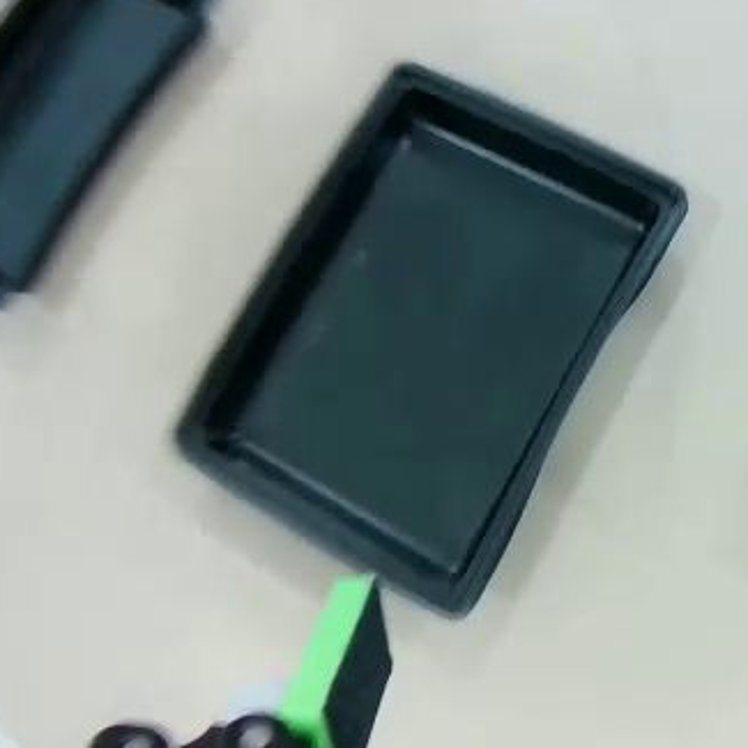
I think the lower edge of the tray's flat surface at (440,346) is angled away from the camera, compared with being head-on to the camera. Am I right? nope
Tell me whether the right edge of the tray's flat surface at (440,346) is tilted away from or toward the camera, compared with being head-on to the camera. toward
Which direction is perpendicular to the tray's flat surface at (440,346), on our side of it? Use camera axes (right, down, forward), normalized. [-0.26, -0.16, -0.95]
